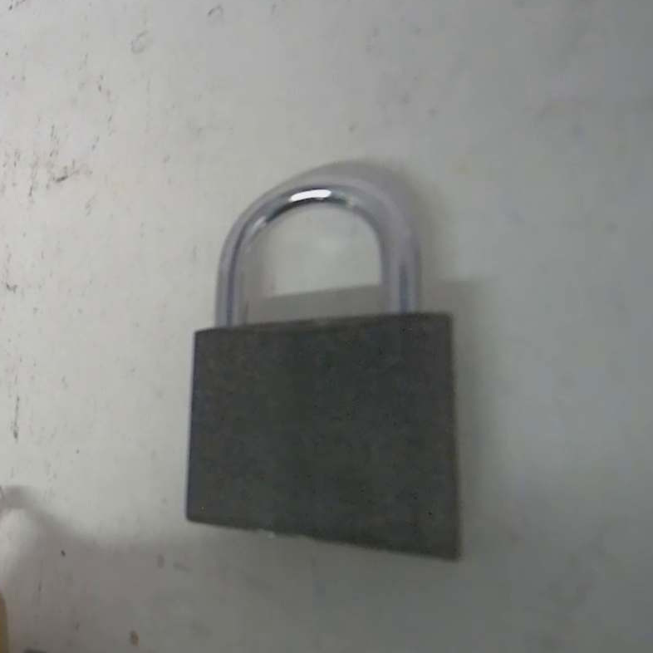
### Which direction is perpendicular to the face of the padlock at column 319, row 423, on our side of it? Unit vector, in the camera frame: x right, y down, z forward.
x=-0.23, y=-0.30, z=-0.93

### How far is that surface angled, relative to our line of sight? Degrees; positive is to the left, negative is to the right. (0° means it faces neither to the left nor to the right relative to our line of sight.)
13

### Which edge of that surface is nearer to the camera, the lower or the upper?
lower

